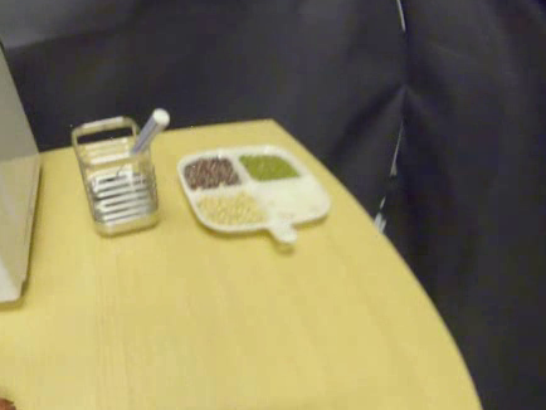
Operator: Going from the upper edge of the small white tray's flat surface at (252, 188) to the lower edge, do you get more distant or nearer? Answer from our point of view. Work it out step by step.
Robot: Normal (right, down, forward): [0.05, -0.77, -0.63]
Result: Nearer
